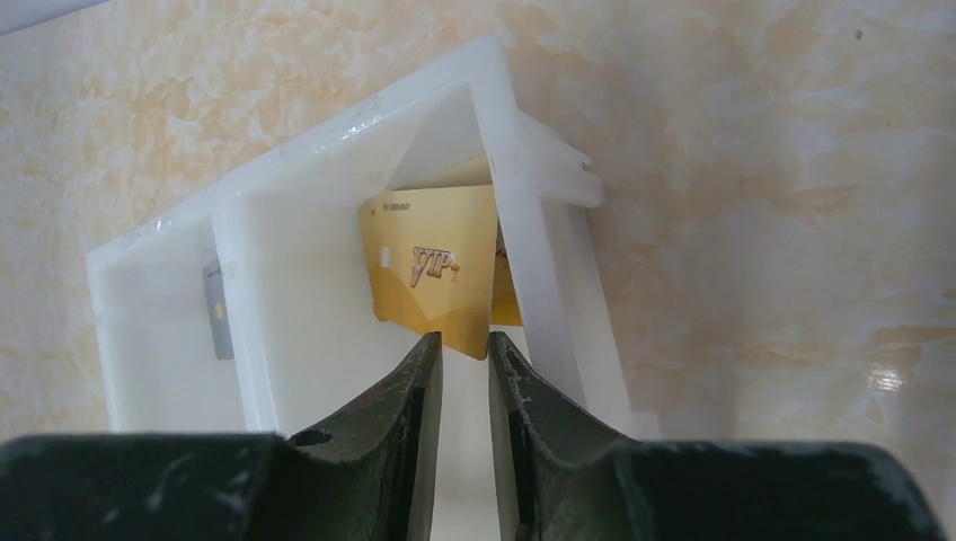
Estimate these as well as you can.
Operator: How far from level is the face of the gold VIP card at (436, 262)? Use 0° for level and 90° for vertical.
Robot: 16°
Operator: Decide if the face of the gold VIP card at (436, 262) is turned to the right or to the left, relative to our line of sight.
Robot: left
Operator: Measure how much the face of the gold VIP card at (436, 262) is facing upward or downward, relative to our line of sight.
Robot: 3° up
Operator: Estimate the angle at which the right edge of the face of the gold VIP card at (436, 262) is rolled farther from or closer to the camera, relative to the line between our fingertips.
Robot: 46° closer
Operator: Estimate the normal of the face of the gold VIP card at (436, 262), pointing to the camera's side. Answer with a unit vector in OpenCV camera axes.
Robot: (-0.71, -0.02, -0.70)
